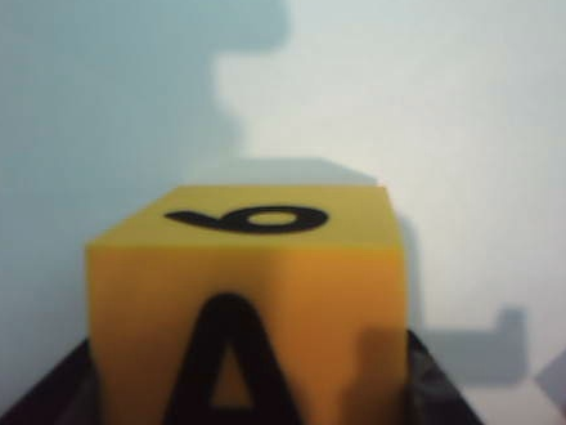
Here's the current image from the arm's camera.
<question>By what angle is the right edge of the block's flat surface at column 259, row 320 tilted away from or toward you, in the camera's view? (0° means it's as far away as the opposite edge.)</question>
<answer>3 degrees toward</answer>
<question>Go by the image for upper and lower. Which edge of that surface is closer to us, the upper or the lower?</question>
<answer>upper</answer>
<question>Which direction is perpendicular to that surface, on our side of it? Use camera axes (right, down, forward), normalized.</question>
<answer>(-0.02, 0.26, -0.97)</answer>
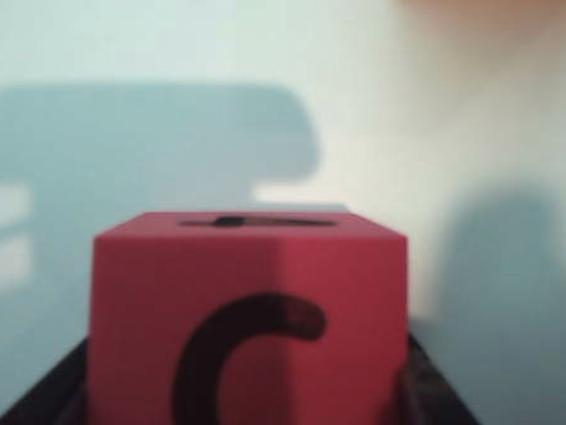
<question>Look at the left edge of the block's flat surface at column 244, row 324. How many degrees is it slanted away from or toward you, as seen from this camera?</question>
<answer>1 degree toward</answer>
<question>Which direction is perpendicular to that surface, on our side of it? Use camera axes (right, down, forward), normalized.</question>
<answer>(0.08, 0.05, -1.00)</answer>
